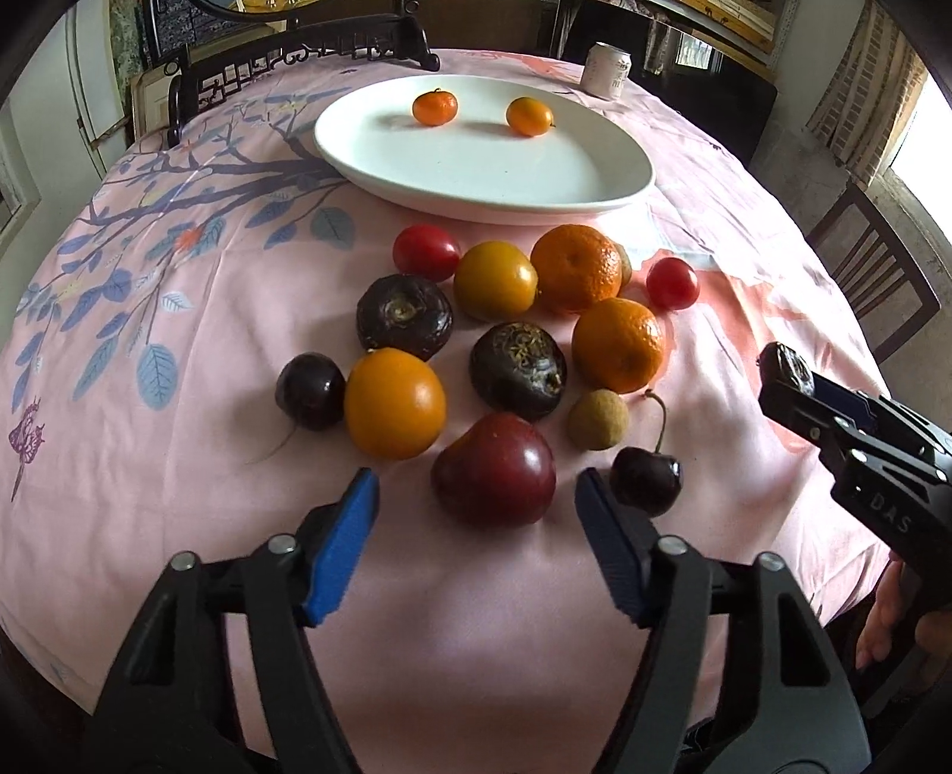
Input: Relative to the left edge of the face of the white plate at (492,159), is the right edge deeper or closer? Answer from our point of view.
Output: deeper
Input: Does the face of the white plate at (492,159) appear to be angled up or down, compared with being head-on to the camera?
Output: up
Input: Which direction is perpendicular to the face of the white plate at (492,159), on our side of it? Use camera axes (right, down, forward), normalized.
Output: [0.12, -0.42, -0.90]
